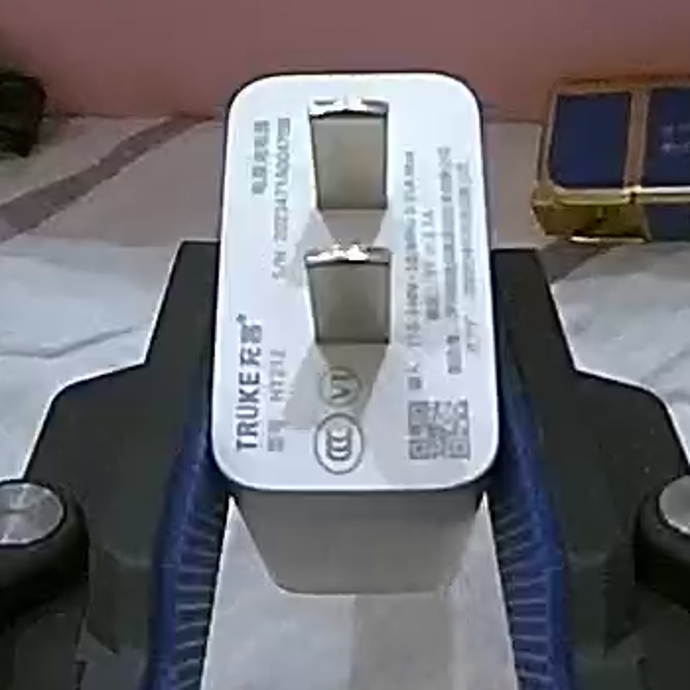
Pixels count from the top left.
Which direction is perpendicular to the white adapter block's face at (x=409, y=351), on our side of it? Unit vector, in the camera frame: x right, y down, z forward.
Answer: (-0.03, -0.35, -0.94)
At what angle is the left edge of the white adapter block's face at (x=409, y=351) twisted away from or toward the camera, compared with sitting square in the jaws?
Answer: Away by 2 degrees.
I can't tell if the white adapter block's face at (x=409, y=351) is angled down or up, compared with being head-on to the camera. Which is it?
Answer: Up.
